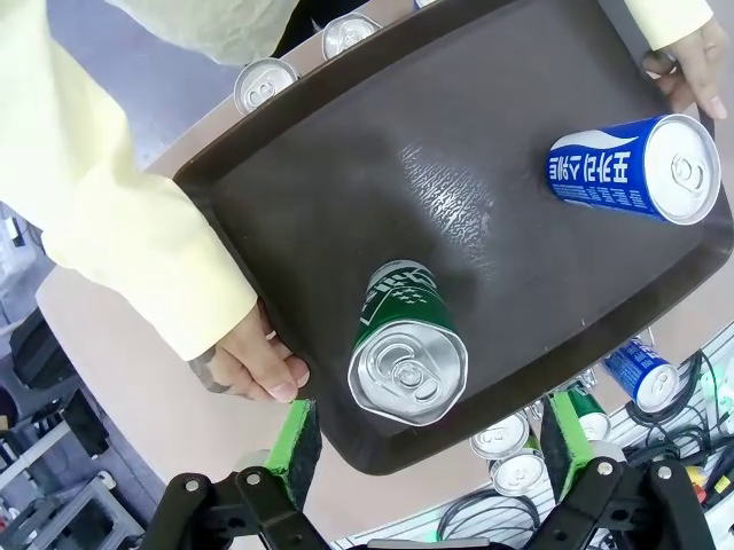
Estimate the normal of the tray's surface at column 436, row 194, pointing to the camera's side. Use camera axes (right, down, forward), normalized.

[-0.07, 0.25, -0.97]

